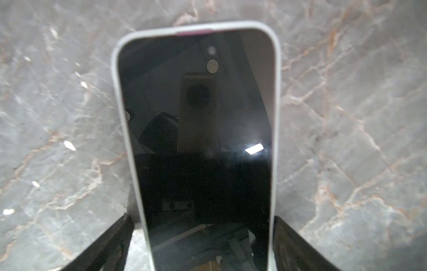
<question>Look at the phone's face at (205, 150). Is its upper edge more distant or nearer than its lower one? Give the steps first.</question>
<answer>Normal (right, down, forward): [0.10, 0.21, -0.97]
Result: Nearer</answer>
